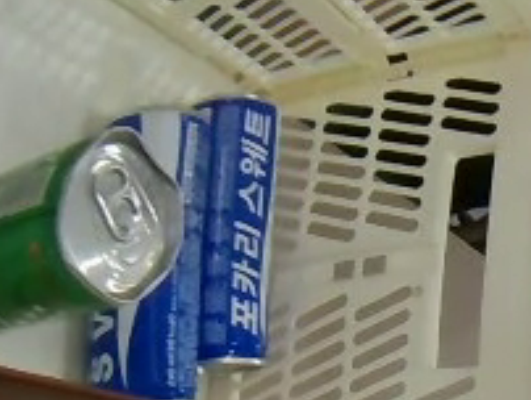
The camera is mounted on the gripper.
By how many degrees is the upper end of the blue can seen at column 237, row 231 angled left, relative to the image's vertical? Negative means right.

-3

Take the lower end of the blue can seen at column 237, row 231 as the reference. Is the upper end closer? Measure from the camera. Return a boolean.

false

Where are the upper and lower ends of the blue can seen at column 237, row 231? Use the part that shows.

column 248, row 95 and column 233, row 368

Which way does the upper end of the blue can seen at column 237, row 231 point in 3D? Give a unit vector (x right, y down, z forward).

[0.02, -0.97, 0.23]

